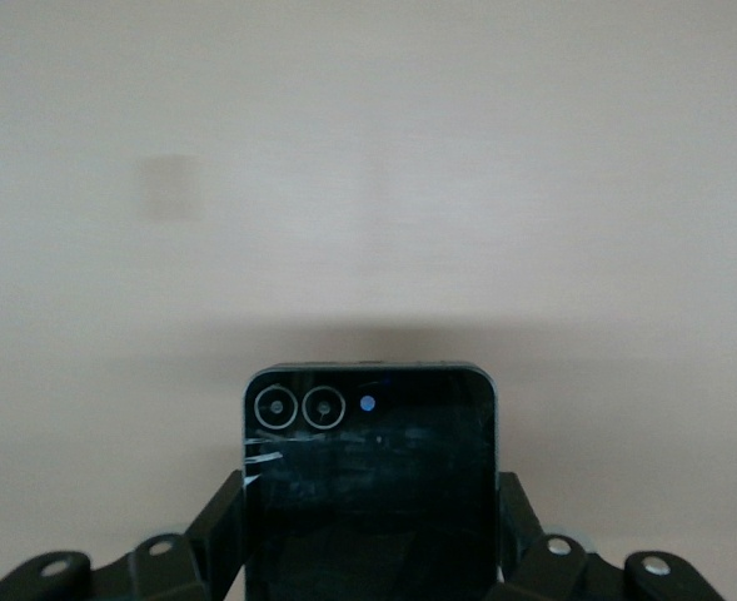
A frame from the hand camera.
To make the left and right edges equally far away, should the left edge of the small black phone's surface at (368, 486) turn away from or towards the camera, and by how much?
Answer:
Turn it towards the camera by 6 degrees
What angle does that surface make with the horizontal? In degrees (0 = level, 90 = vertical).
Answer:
6 degrees
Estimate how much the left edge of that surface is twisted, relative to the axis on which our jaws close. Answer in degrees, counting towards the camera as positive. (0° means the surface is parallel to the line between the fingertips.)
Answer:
-2
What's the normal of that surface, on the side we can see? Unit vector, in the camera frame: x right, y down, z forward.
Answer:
[-0.11, -0.03, -0.99]
